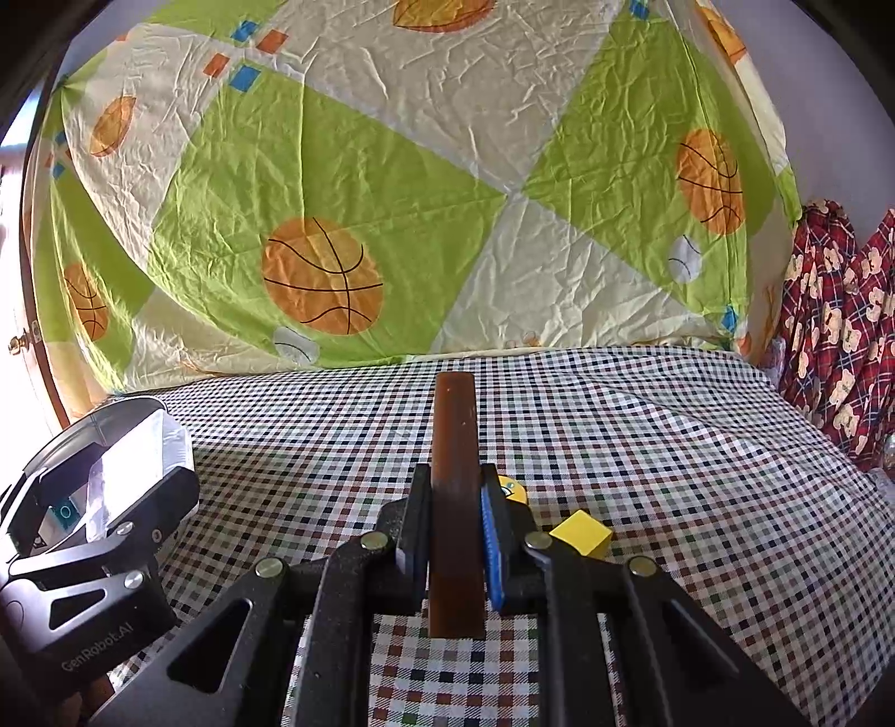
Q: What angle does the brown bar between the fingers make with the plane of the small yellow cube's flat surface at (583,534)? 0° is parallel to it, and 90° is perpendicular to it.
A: 20°
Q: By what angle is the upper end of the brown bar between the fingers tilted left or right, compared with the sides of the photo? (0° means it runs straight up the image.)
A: left by 1°
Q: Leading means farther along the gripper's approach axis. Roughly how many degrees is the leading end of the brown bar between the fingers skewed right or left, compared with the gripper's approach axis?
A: 0°
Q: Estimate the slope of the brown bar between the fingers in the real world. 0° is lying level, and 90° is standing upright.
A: 18°
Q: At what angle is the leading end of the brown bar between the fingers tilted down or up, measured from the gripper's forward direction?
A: up by 30°
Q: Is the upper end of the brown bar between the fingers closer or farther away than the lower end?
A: farther away
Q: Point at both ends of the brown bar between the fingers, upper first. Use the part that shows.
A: (454,371) and (457,639)
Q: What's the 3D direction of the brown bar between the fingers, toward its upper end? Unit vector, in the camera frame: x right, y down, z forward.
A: x=0.00, y=-0.65, z=0.76
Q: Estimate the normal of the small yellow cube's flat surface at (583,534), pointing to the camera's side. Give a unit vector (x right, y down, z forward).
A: x=-0.07, y=-0.93, z=-0.36
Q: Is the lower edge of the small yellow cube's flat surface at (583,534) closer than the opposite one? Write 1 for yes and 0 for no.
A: 1
